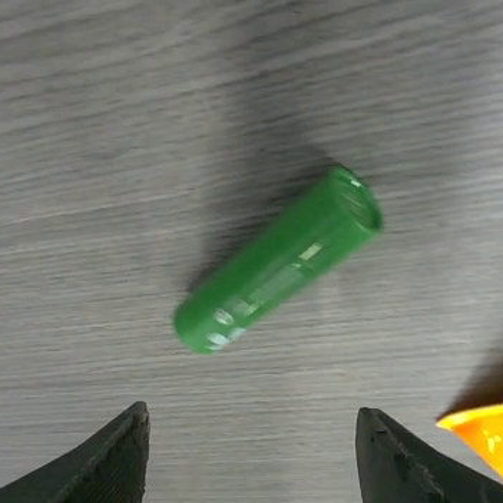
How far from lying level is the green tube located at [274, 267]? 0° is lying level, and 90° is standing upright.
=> 1 deg
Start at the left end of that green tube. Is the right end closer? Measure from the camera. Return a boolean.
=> True
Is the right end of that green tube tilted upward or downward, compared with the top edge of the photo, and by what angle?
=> 38 deg upward
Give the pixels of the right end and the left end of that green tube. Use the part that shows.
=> [370, 191] and [181, 340]
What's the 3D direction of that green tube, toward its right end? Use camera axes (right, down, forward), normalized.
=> (0.66, -0.55, -0.52)
